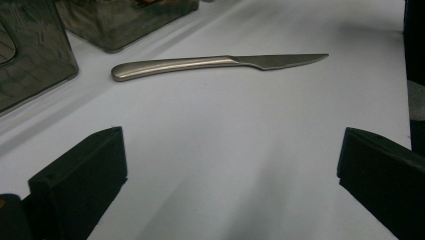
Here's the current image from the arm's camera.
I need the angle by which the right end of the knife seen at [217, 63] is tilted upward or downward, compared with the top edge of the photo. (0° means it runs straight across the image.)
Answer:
upward by 2 degrees
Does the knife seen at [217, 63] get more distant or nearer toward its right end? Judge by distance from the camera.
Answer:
more distant
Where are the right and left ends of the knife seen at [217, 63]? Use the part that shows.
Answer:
[328, 59] and [110, 68]
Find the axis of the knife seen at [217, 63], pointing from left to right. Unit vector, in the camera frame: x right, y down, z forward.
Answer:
[0.96, -0.11, 0.25]
